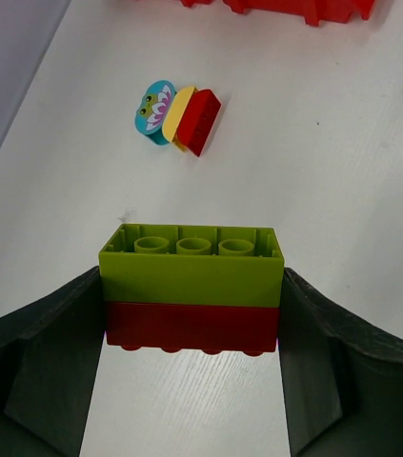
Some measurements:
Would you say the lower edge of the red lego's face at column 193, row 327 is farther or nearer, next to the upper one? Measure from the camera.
Farther
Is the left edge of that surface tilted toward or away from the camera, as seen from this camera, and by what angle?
Away from the camera by 7 deg
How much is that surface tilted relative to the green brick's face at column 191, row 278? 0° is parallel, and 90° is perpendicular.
2 deg
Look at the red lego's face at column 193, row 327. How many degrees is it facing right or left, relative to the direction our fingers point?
Left by 5 deg
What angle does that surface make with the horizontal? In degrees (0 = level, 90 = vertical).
37 deg
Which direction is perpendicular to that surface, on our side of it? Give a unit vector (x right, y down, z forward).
[-0.08, 0.34, -0.94]
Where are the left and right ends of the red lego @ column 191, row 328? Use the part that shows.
column 103, row 325 and column 278, row 331
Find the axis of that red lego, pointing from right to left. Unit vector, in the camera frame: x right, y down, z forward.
[-1.00, -0.01, 0.09]
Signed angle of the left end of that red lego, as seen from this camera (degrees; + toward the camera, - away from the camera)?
-6
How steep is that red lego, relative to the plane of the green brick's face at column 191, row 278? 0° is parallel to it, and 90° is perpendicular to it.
1 deg
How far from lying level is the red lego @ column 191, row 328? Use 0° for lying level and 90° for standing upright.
19 deg
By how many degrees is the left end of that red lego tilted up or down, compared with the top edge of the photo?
Up by 2 deg
